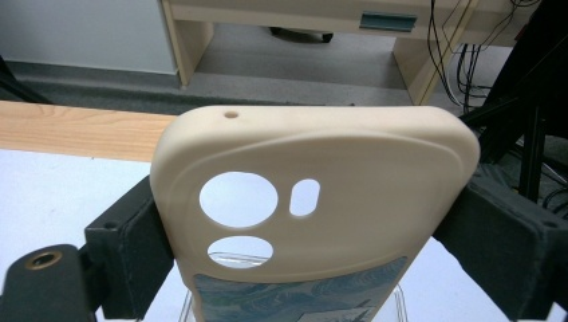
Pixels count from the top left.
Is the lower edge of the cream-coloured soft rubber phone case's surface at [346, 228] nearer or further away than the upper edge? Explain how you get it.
Normal (right, down, forward): (0.10, 0.53, -0.84)
Result: further away
